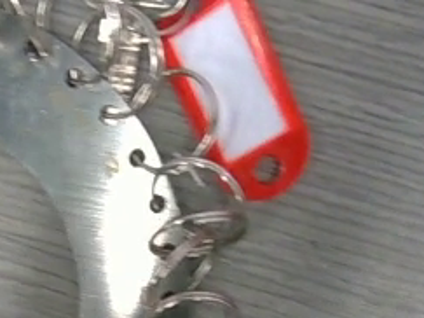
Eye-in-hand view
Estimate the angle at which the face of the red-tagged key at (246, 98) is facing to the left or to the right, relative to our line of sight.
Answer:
0 degrees
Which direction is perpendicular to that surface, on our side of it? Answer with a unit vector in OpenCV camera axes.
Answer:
(-0.05, -0.02, -1.00)
